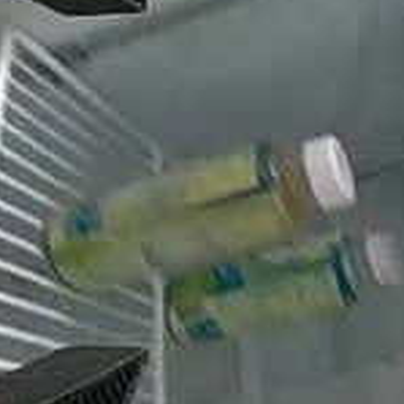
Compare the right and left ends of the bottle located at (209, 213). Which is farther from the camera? Left
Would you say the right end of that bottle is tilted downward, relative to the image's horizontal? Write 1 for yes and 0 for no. 0
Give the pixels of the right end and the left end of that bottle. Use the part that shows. (351, 171) and (49, 261)
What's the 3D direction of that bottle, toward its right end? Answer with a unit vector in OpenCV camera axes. [0.89, -0.27, -0.35]
